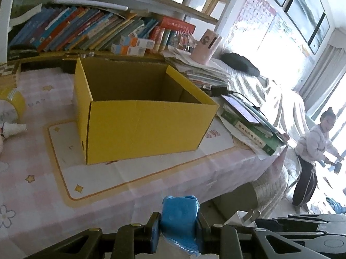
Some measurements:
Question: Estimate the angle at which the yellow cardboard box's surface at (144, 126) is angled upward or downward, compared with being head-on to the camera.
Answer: Down by 40 degrees

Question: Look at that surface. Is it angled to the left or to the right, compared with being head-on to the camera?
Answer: Right

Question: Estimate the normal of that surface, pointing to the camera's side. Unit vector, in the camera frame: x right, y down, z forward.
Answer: [0.47, 0.61, -0.63]

